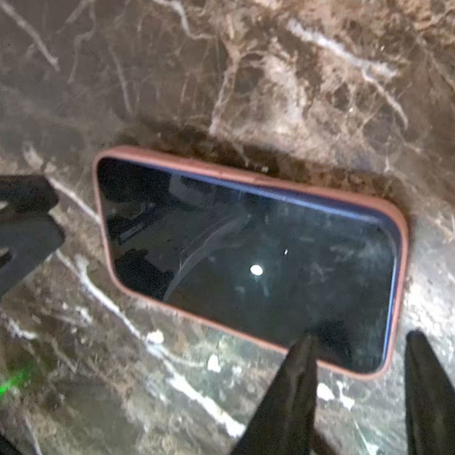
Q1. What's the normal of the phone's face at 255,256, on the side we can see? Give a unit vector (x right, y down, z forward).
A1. (-0.59, 0.41, -0.69)

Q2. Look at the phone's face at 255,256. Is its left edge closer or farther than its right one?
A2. Farther

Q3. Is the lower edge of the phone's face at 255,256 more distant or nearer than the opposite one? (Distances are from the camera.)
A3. More distant

